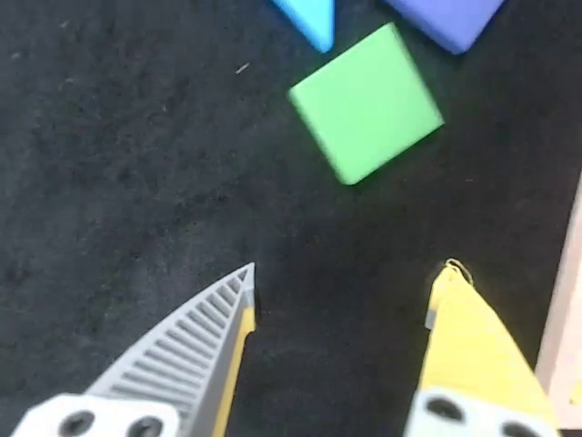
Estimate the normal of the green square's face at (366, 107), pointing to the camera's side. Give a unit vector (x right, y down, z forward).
(0.10, 0.21, -0.97)
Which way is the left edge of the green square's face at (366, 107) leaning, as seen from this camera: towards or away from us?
towards
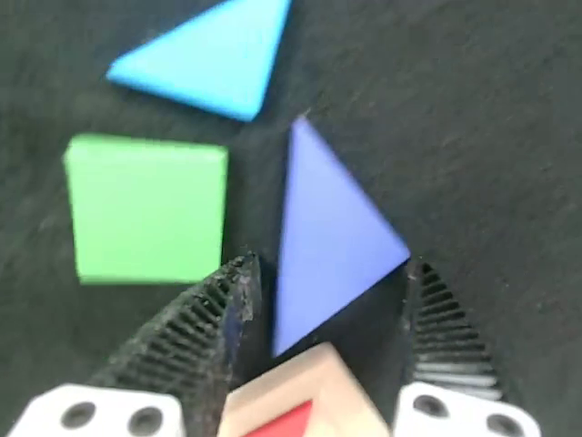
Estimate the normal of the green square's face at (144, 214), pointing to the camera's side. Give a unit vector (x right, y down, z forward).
(0.13, 0.33, -0.93)
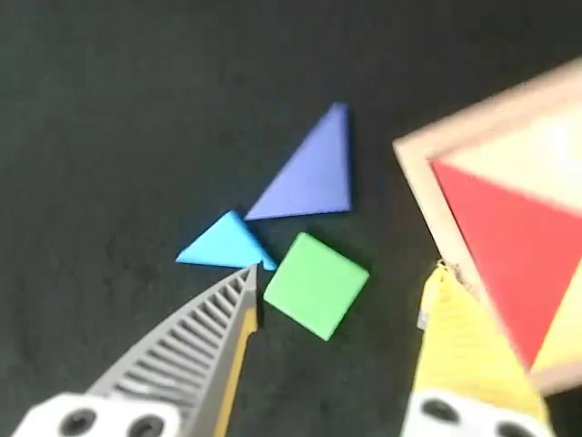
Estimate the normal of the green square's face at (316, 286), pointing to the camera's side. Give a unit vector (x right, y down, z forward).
(-0.16, 0.02, -0.99)
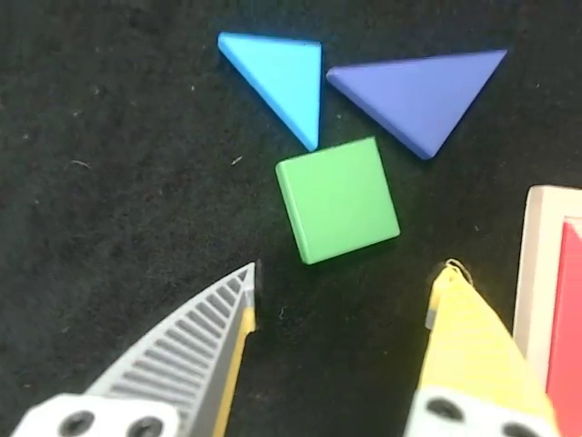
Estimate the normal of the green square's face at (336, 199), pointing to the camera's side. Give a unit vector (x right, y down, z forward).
(0.18, 0.02, -0.98)
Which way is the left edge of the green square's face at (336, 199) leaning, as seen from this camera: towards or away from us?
towards
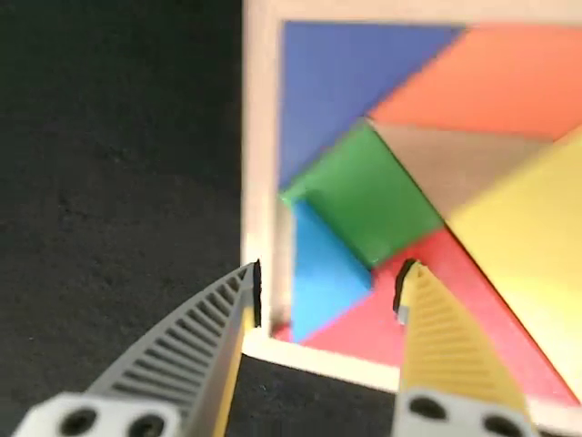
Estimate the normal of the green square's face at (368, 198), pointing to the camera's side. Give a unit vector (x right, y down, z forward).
(-0.25, 0.28, -0.93)
